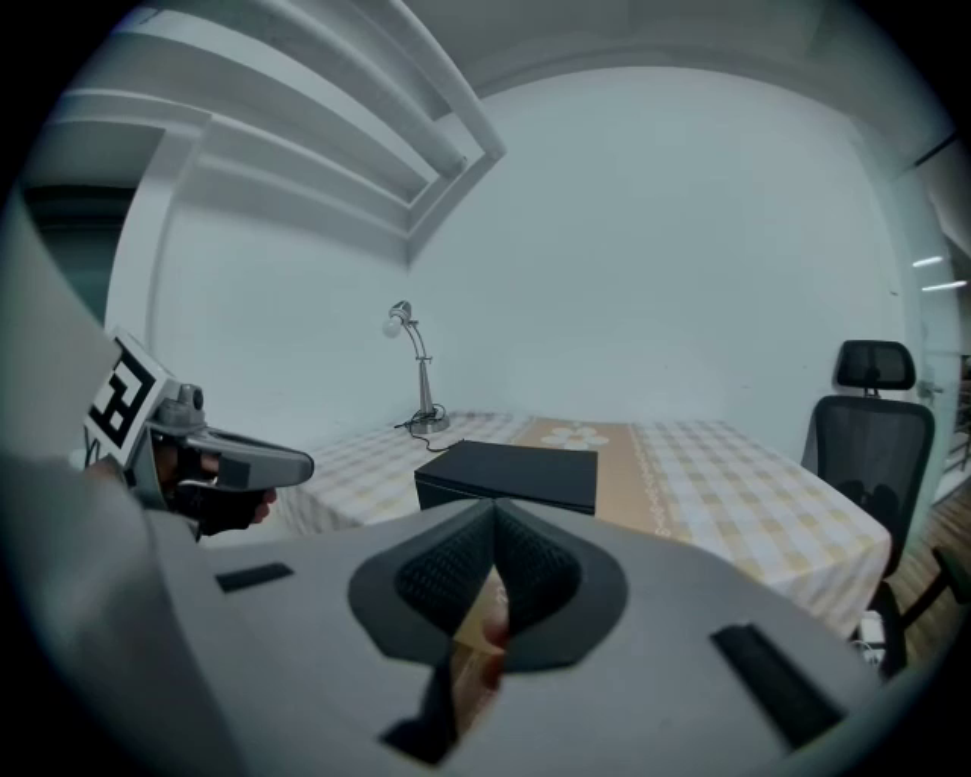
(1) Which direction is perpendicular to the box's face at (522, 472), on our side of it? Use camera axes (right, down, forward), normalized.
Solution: (-0.06, -0.99, -0.12)
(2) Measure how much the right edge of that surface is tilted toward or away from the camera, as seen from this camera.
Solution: Toward the camera by 2°.
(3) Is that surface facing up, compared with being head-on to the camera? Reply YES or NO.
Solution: YES
